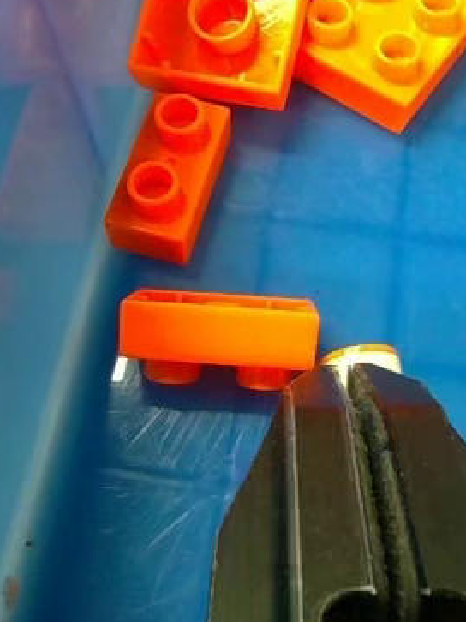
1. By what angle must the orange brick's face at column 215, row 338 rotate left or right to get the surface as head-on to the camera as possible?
turn it right by 2 deg
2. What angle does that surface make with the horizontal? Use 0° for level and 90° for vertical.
27 deg
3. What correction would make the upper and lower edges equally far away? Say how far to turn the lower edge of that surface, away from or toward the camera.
turn it toward the camera by 6 deg
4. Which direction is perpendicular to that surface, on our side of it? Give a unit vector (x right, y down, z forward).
[-0.01, 0.06, -1.00]
